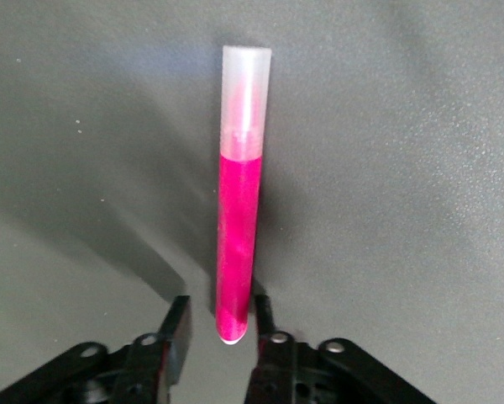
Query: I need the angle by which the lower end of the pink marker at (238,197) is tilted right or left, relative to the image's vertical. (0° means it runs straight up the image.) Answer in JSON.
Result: {"direction": "left", "degrees": 4}
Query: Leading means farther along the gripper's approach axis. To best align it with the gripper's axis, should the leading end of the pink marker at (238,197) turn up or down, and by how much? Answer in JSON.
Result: {"turn": "up", "degrees": 68}
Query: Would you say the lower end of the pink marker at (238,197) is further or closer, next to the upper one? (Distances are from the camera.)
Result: further
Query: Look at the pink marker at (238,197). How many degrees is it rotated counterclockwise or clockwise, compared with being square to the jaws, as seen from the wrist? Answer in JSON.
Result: {"direction": "clockwise", "degrees": 5}
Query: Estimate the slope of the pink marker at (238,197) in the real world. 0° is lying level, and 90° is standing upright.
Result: 2°
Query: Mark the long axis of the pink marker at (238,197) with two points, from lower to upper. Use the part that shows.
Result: (229,343) and (248,47)
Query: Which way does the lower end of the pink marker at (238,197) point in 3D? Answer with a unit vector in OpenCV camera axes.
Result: (-0.07, 0.89, 0.45)
